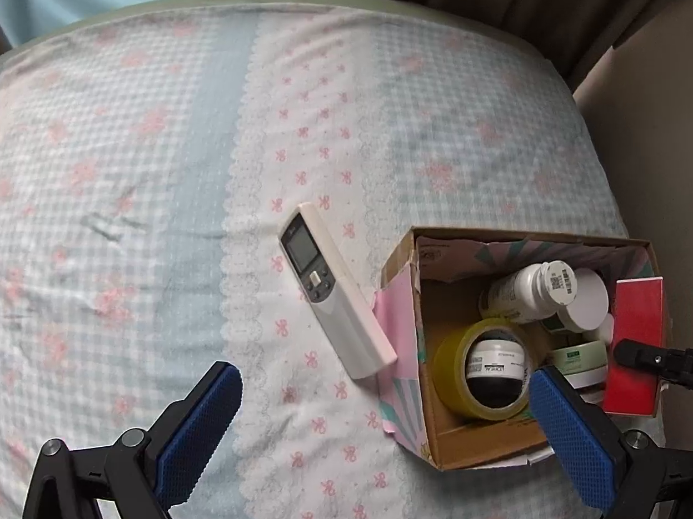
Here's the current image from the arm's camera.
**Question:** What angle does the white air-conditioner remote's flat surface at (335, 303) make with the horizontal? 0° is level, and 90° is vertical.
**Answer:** 65 deg.

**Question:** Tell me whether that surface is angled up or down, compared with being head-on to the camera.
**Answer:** Down.

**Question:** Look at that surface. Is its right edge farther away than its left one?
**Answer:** No.

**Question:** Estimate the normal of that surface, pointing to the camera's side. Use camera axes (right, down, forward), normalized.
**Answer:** (-0.72, 0.23, -0.65)

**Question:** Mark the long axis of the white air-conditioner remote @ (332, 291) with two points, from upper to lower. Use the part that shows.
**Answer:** (290, 209) and (376, 372)

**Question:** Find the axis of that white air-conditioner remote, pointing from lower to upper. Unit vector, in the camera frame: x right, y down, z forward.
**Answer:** (-0.46, -0.86, 0.22)

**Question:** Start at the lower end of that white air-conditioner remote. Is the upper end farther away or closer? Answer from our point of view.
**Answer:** Farther away.

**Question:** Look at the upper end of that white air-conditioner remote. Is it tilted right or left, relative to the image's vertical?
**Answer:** Left.

